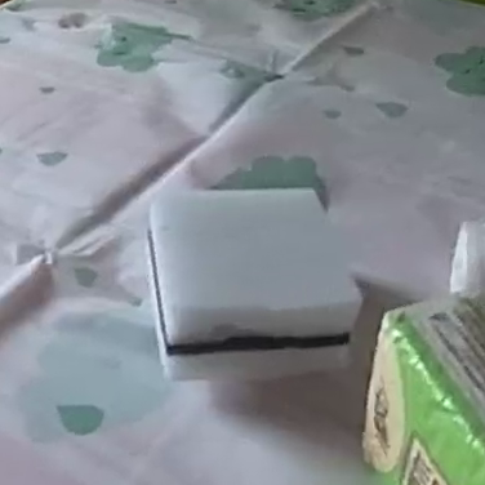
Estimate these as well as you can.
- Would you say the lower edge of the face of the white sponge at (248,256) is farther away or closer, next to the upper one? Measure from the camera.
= Closer
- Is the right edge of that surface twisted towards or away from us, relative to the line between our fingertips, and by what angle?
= Away by 4 degrees
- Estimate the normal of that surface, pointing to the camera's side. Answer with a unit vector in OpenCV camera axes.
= (0.07, -0.77, -0.64)
